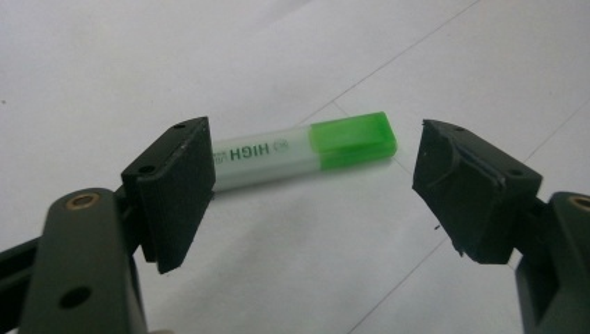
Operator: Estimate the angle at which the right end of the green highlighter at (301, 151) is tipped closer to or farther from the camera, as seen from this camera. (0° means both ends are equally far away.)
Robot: Farther from the camera by 7°.
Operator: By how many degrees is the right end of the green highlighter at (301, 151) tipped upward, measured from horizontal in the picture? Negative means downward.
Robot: 12
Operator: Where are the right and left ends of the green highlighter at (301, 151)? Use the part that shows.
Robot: (394, 132) and (210, 170)
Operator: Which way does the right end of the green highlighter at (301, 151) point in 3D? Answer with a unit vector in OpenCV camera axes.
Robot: (0.98, -0.21, 0.08)
